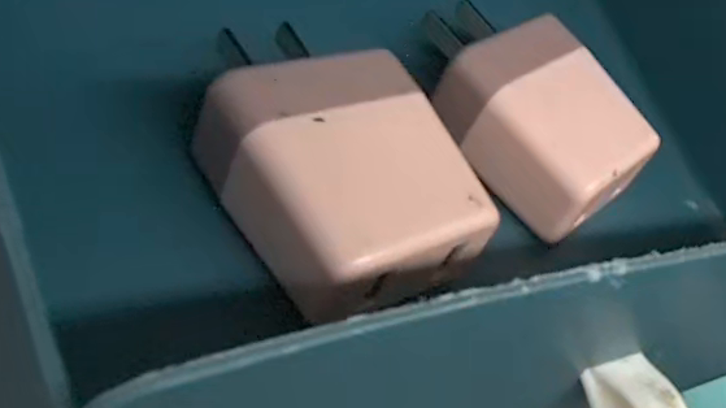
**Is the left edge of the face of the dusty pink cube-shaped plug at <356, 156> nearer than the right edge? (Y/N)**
Y

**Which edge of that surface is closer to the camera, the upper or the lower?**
Lower.

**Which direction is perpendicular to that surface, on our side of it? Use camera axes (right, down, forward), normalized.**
x=0.32, y=-0.52, z=-0.79

